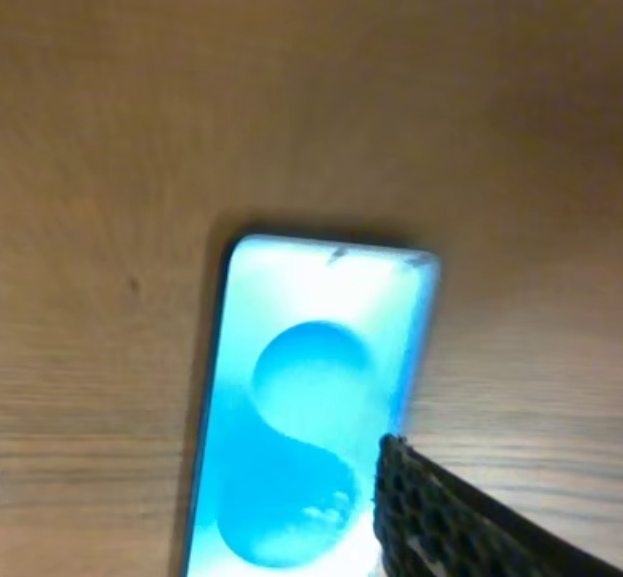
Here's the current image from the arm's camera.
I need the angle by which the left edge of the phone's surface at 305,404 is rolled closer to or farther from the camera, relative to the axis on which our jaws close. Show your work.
Normal (right, down, forward): x=0.31, y=0.23, z=-0.92
Line between the fingertips: x=0.97, y=0.01, z=0.24
Result: 5° closer to the camera

